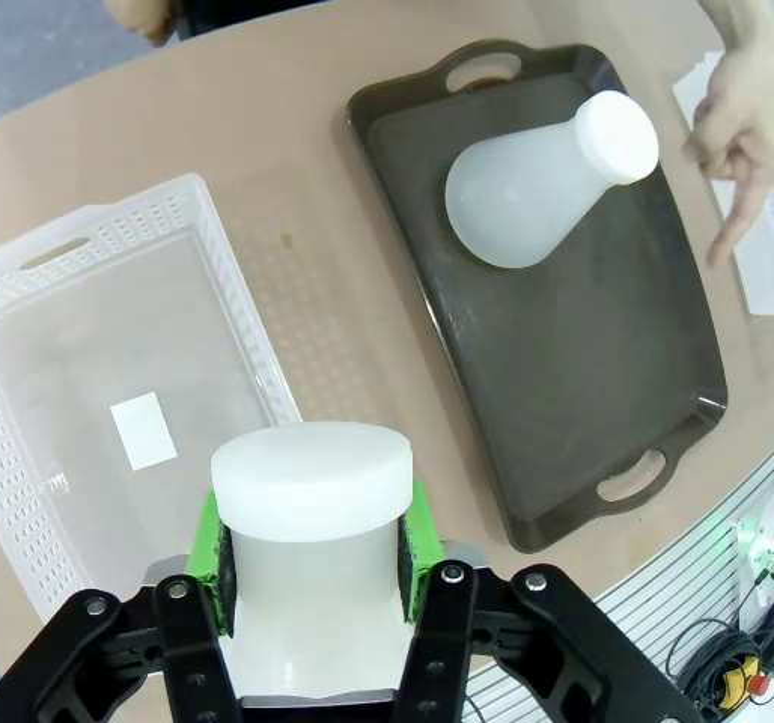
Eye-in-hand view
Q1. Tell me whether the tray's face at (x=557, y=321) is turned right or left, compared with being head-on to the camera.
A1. right

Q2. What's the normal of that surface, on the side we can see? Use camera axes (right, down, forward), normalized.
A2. [0.30, 0.02, -0.95]

